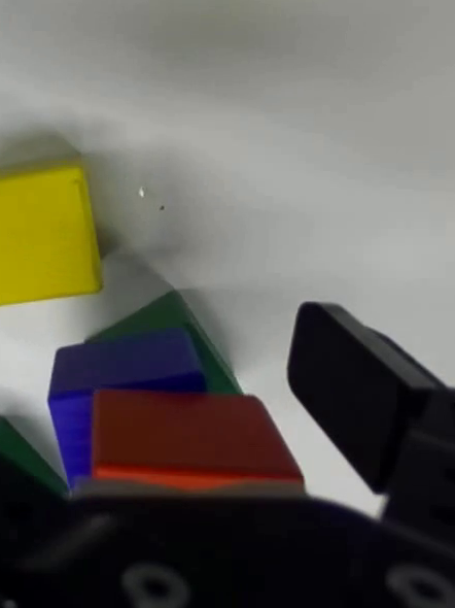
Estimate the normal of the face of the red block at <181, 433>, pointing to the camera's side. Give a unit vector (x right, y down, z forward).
[0.05, -0.96, -0.29]
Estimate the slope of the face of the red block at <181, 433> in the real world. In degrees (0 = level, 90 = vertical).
89 deg
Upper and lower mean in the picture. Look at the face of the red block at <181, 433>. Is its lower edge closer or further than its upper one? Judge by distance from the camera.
closer
